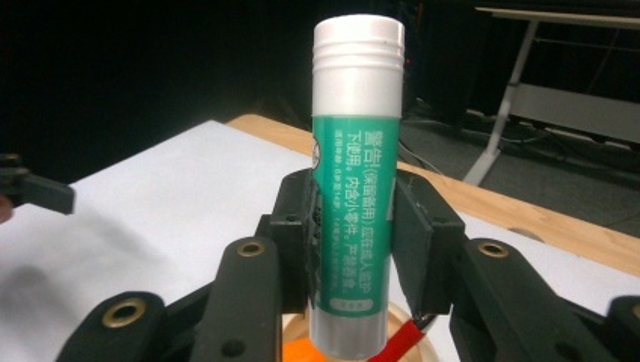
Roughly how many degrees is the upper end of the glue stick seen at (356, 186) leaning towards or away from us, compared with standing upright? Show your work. Ends: upper (360, 15); lower (353, 359)
Axis, lower to upper (right, down, forward): x=0.01, y=-0.99, z=-0.13
Up: x=0.03, y=-0.81, z=-0.58
Result: 28 deg away from us
